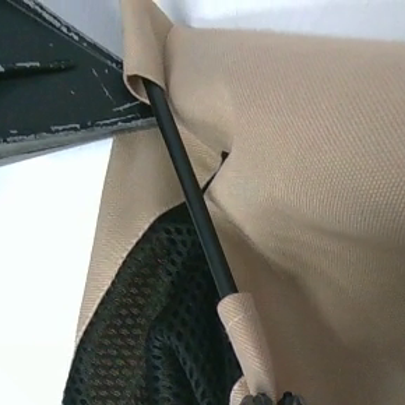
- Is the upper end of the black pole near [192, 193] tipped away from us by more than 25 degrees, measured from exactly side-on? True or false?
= true
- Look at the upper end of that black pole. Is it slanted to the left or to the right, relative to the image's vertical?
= left
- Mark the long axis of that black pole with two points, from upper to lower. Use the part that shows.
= [150, 79] and [229, 295]
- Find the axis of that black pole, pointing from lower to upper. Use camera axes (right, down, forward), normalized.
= (-0.27, -0.73, 0.63)
